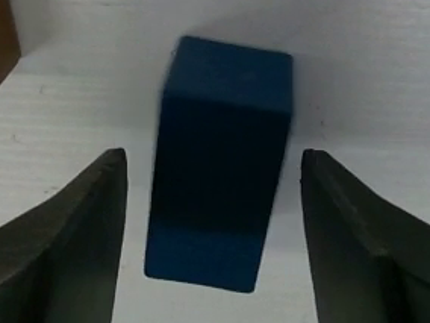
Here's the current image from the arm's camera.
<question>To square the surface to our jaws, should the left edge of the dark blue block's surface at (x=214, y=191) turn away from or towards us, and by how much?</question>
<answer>0 deg.</answer>
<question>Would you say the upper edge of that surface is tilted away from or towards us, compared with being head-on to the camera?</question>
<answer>Towards.</answer>
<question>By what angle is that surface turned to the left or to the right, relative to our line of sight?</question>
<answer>1 deg left.</answer>
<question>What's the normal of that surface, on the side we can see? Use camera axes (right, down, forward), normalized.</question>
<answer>(-0.02, 0.54, -0.84)</answer>
